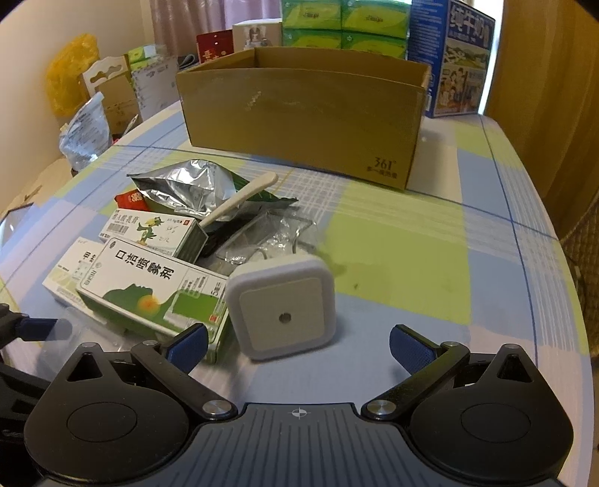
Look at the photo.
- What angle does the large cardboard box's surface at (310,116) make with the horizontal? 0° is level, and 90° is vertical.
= 88 deg
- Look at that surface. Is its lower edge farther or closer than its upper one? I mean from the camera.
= Farther
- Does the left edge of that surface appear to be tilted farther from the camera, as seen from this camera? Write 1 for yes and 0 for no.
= 1
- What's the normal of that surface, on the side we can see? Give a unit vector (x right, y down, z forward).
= x=-0.42, y=0.68, z=-0.60
